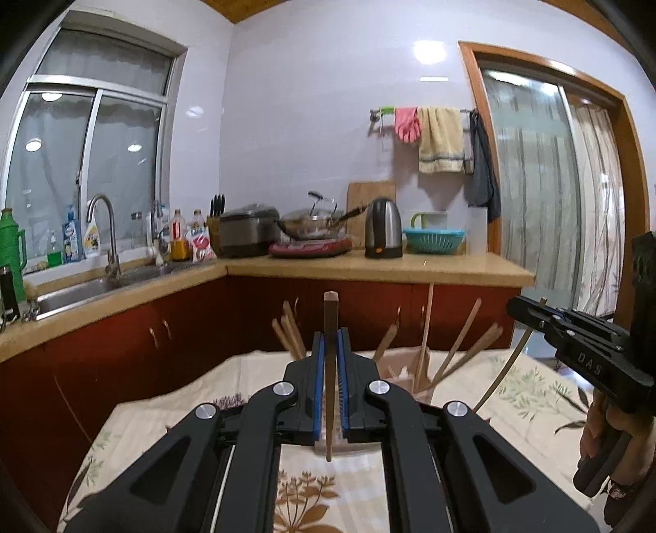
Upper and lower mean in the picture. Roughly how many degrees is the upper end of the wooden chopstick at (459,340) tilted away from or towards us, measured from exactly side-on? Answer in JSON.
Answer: {"direction": "away", "degrees": 2}
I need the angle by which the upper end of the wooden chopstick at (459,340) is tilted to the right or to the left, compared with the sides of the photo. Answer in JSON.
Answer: {"direction": "right", "degrees": 29}
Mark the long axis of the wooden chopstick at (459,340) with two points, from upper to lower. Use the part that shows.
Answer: (480,298) and (435,380)
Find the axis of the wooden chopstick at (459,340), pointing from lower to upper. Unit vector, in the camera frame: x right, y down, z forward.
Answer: x=0.50, y=-0.87, z=0.03
